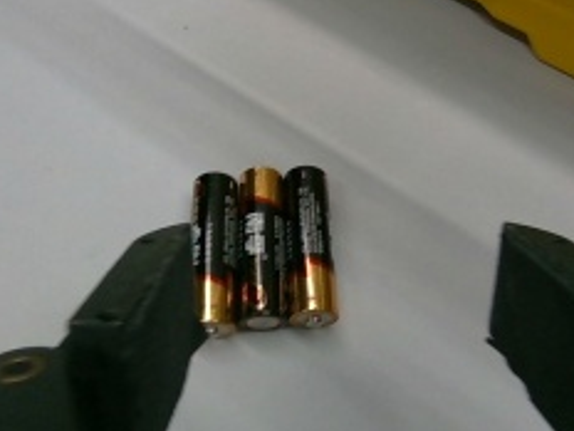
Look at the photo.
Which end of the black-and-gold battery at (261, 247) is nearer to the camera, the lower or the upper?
the lower end
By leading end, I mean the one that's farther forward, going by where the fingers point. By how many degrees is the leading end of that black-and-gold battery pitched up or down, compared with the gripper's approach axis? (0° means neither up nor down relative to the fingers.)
up by 44 degrees
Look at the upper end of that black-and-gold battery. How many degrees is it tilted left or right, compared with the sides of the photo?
left by 1 degree
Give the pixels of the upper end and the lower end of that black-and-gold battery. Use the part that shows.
(260, 167) and (263, 328)
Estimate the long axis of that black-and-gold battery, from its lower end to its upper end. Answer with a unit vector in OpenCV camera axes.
x=-0.04, y=-0.87, z=0.49
